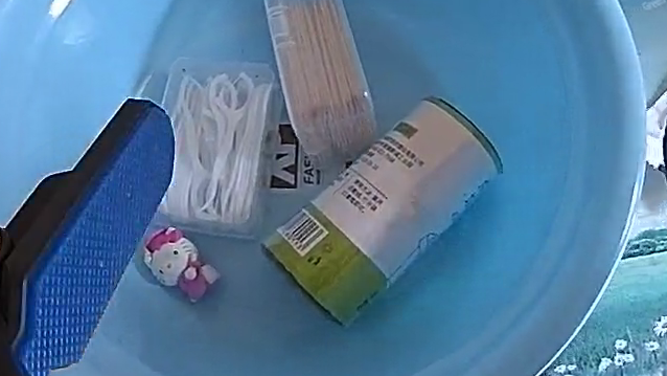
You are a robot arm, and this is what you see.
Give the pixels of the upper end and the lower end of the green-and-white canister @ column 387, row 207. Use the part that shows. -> column 469, row 120 and column 302, row 291
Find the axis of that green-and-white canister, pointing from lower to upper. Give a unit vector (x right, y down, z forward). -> [0.70, -0.71, 0.10]
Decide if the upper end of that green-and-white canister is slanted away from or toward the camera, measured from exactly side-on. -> away
